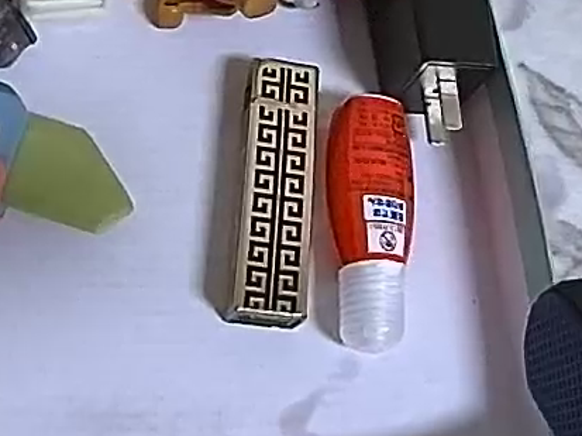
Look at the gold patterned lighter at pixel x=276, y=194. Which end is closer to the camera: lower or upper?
The lower end
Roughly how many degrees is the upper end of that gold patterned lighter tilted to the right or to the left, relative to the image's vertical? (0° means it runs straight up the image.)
To the right by 4 deg
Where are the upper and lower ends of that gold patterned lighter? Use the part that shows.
x=284, y=60 and x=266, y=328
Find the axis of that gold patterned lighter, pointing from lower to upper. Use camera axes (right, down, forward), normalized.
[0.05, -0.94, 0.35]
